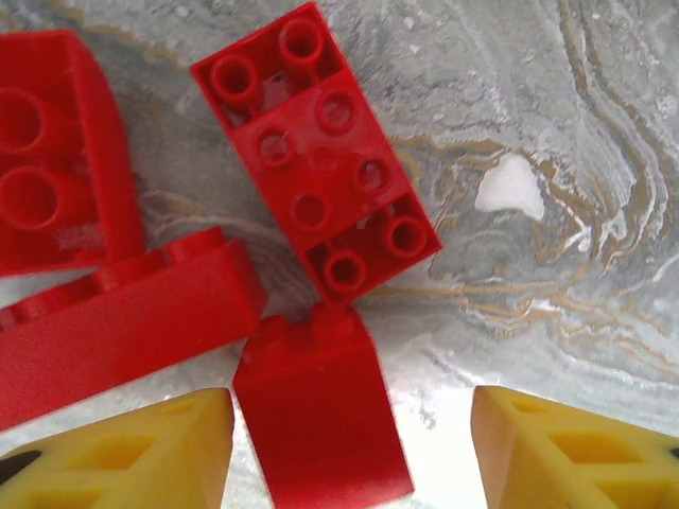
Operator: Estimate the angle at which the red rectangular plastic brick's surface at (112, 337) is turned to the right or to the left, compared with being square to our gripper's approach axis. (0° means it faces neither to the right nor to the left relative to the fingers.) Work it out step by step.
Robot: Normal (right, down, forward): x=0.10, y=0.13, z=-0.99
Fingers: x=0.02, y=-0.43, z=0.90
Result: 8 deg to the right
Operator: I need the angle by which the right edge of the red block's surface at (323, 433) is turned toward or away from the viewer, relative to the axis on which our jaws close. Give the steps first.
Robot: Normal (right, down, forward): x=0.08, y=0.13, z=-0.99
Line between the fingertips: x=1.00, y=0.00, z=-0.03
Result: 6 deg away from the viewer
